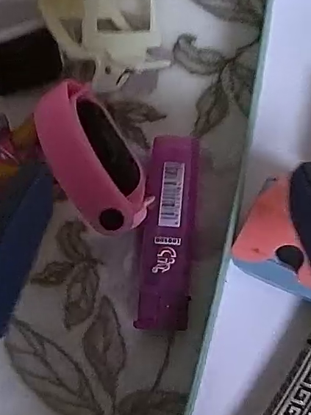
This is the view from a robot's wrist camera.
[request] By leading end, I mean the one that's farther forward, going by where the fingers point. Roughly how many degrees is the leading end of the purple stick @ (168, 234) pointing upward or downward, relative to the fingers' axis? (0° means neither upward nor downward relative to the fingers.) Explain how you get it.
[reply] Ends: upper (176, 135); lower (159, 332)
Axis, lower to upper (right, down, forward): x=0.09, y=-0.98, z=0.17
Fingers: x=0.02, y=-0.57, z=0.82
Result: 45 deg up
